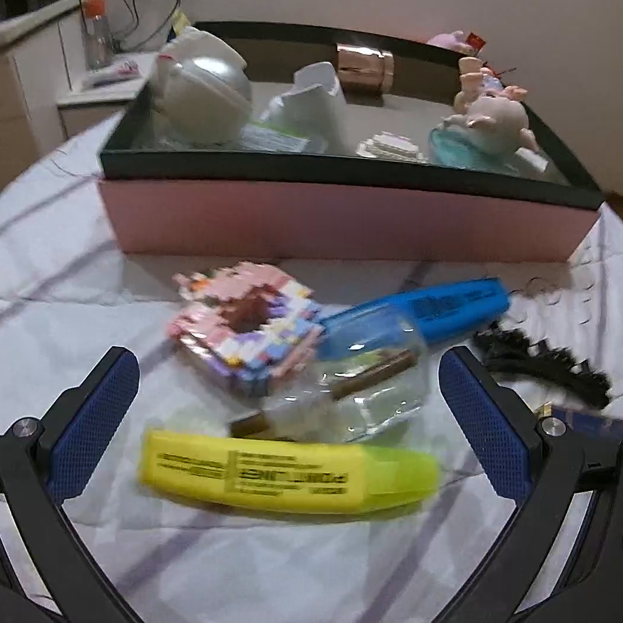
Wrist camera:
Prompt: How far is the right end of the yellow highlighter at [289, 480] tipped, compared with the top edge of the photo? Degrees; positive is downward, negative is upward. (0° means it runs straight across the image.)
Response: 3

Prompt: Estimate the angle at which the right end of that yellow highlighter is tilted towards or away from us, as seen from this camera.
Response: away by 5 degrees

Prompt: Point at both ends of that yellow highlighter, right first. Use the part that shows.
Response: [441, 475] and [139, 457]

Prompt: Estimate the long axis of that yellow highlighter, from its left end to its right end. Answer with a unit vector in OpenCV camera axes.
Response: [0.99, 0.08, 0.09]

